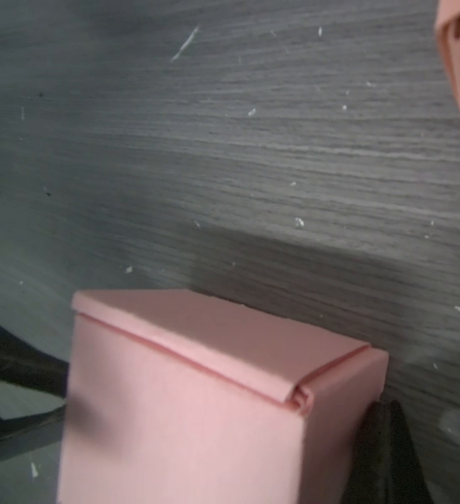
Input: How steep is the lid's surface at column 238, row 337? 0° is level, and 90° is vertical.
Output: 89 degrees
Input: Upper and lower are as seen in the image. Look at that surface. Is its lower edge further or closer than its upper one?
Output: Closer
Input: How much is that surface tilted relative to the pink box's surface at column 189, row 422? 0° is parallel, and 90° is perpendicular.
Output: 88 degrees
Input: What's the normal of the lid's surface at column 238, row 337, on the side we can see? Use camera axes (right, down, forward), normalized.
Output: x=0.11, y=-0.99, z=-0.08
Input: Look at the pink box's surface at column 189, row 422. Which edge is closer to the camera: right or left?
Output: The right edge
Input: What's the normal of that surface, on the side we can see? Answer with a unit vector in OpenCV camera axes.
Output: x=-0.77, y=-0.01, z=-0.64
